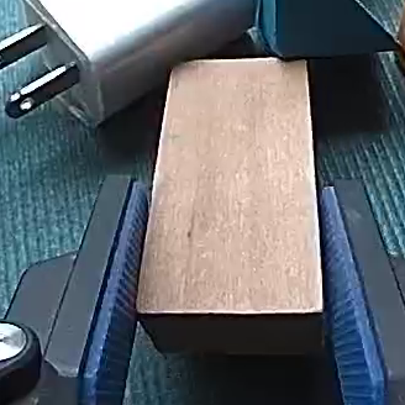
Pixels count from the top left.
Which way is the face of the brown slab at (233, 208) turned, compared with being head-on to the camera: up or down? Up.
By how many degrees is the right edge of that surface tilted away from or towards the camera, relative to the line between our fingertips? 3 degrees towards.
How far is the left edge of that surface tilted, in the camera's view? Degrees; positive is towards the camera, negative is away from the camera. -2
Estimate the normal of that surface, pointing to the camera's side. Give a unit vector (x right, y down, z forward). [-0.06, -0.58, -0.81]
